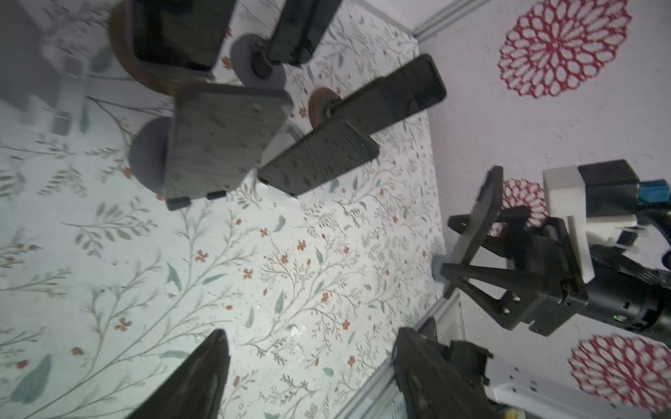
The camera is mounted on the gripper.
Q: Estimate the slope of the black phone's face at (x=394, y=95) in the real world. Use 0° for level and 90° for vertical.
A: 82°.
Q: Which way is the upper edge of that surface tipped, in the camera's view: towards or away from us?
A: Towards.
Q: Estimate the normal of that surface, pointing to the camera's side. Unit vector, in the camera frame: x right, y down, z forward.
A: (-0.21, 0.85, -0.48)
